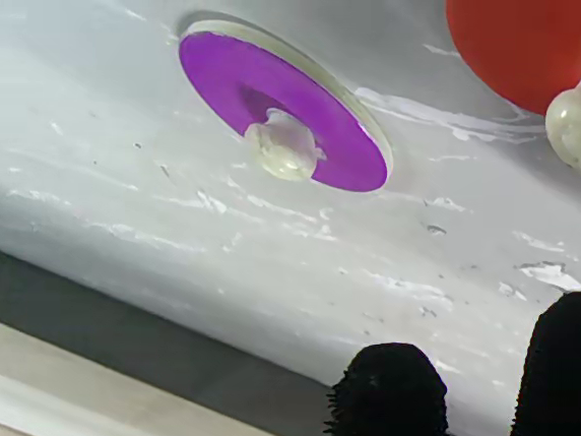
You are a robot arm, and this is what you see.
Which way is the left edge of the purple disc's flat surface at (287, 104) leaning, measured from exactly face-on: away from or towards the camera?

Away.

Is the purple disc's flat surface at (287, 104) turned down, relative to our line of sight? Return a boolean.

True

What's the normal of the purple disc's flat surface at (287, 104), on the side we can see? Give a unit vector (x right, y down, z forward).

(-0.50, 0.79, -0.35)

